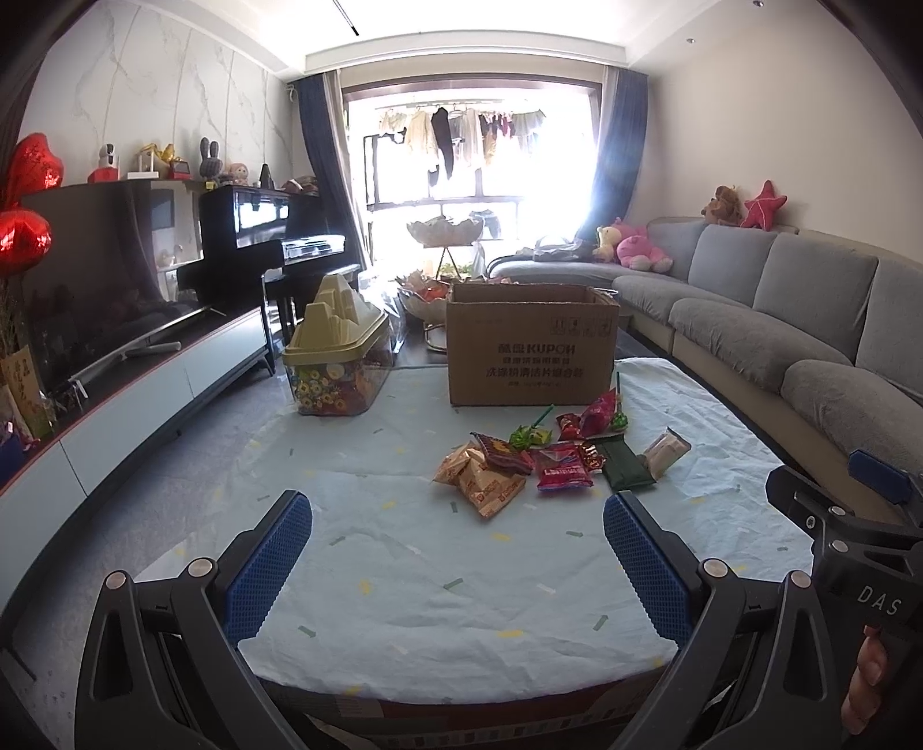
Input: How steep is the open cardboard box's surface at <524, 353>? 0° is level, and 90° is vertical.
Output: 88 degrees
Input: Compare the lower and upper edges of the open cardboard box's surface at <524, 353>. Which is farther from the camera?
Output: the lower edge
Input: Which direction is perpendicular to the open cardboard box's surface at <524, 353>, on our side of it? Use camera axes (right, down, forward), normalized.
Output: [-0.06, 0.43, -0.90]
